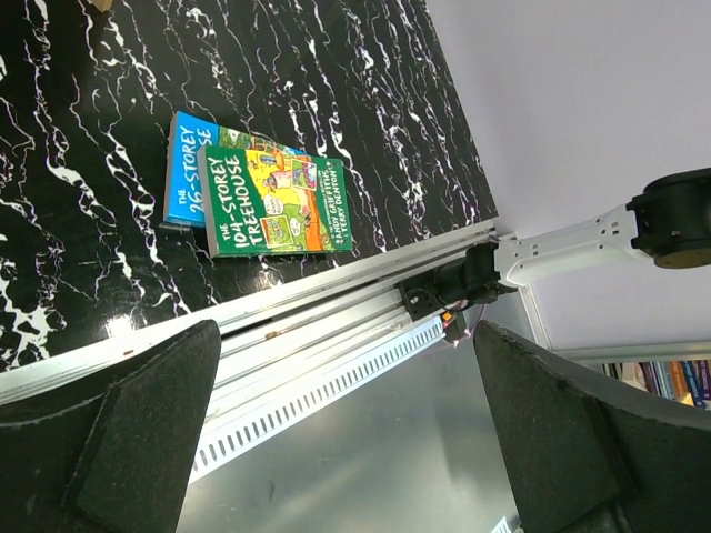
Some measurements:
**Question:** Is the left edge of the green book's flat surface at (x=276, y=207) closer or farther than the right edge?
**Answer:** closer

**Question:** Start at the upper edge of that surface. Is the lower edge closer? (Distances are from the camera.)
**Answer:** yes

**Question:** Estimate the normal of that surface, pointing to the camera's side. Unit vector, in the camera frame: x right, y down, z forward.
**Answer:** [0.62, -0.19, -0.76]

